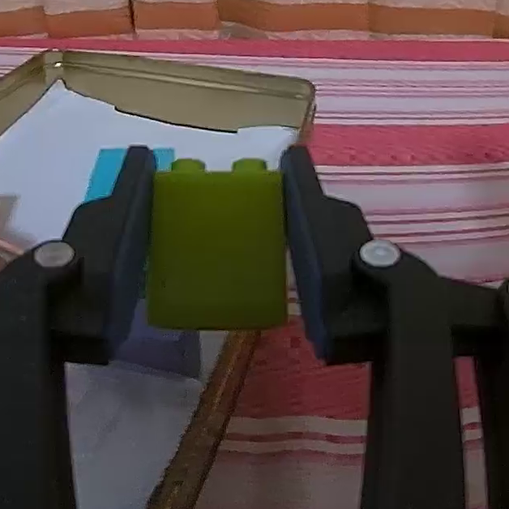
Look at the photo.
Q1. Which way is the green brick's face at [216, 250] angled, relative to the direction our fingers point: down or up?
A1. Up.

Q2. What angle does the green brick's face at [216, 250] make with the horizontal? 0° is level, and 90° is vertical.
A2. 42 degrees.

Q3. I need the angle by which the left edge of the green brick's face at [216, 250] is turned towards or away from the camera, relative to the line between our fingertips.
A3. Away by 4 degrees.

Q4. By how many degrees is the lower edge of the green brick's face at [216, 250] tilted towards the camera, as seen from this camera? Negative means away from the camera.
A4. 3

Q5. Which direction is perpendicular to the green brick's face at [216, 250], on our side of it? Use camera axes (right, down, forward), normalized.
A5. (0.02, -0.05, -1.00)

